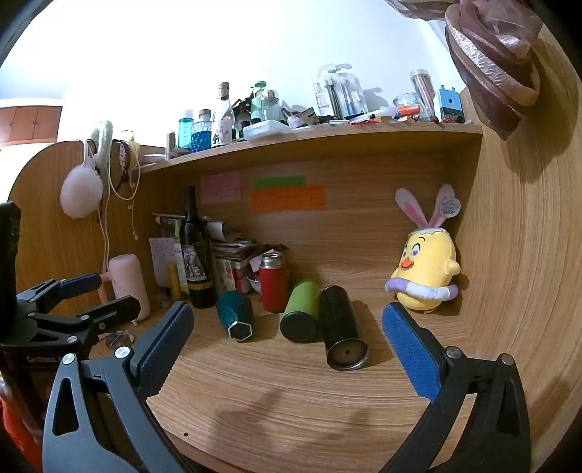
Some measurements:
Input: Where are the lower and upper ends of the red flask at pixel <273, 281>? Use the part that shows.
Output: <276, 313> and <272, 250>
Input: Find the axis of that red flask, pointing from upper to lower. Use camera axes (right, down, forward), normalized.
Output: (0.04, 0.99, 0.10)
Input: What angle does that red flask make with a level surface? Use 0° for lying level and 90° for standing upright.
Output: 86°
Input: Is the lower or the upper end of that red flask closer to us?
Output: upper
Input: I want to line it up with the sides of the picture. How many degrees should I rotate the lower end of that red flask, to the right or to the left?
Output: turn it 4° left
